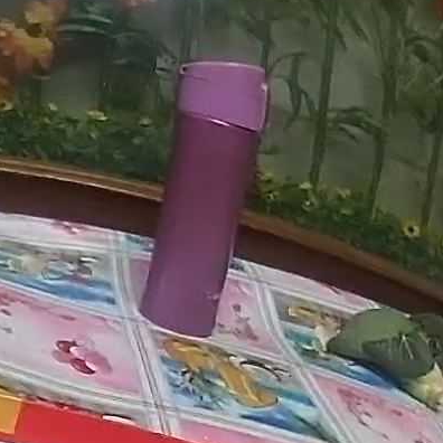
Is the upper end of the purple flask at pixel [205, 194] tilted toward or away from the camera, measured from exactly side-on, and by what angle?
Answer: 8 degrees toward
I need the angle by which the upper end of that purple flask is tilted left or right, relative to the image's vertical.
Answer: 11 degrees right
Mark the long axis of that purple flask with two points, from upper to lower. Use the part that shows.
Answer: [227, 57] and [173, 331]
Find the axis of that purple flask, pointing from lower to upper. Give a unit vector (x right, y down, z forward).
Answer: (0.27, -0.95, -0.16)
